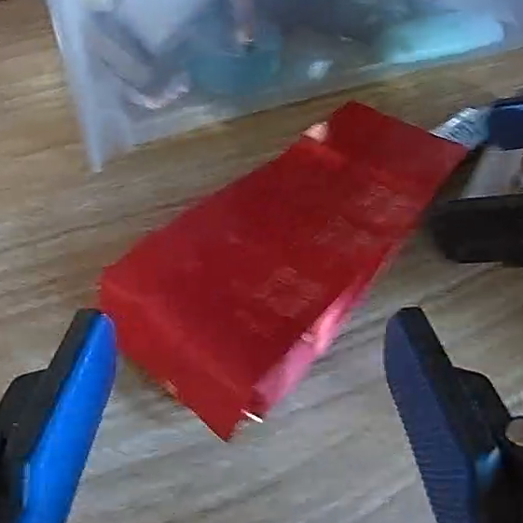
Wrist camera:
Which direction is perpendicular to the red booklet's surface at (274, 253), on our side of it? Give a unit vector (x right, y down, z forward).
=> (0.07, -0.66, -0.75)
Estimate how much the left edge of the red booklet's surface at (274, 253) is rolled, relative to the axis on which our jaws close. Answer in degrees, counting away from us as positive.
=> -2
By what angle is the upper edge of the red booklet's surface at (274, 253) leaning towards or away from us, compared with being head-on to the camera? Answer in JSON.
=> {"direction": "away", "degrees": 42}
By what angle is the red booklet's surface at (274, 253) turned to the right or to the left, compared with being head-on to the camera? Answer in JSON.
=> {"direction": "right", "degrees": 6}
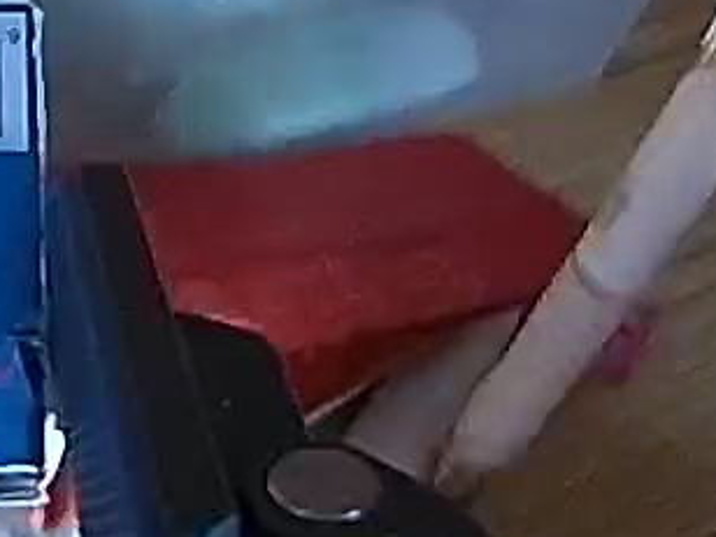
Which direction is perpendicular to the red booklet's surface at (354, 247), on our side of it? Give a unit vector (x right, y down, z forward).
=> (0.34, -0.82, -0.46)
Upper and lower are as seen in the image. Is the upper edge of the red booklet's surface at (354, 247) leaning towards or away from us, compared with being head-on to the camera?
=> away
